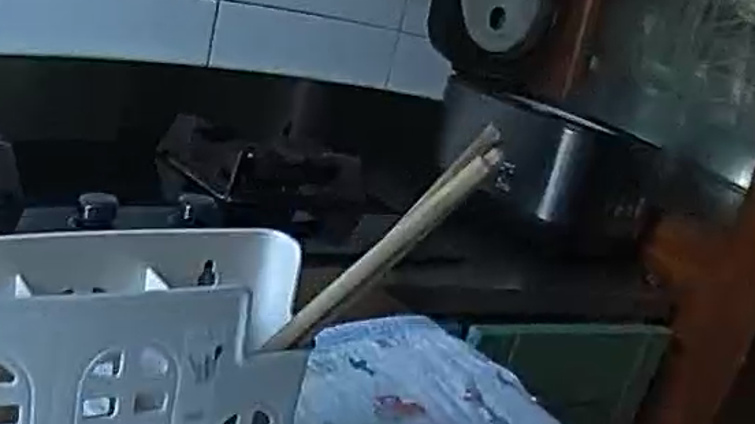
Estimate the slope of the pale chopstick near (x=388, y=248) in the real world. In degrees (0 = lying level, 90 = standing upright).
59 deg

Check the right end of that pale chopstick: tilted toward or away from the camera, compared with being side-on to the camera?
Toward the camera

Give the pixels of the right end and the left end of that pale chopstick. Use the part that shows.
(x=506, y=140) and (x=269, y=357)

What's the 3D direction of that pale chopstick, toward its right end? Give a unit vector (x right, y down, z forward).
(0.68, -0.65, -0.33)

